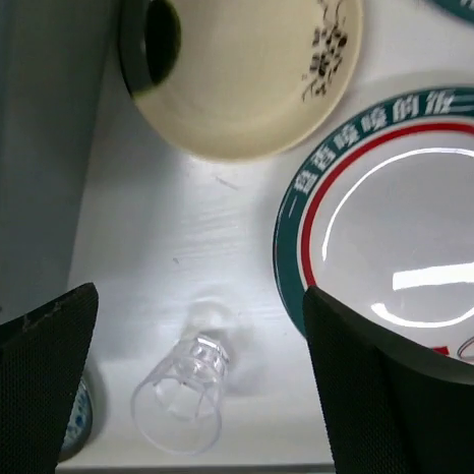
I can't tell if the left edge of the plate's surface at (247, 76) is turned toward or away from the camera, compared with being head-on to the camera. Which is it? Away from the camera
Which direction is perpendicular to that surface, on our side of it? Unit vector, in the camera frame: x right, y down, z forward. (-0.16, 0.24, -0.96)
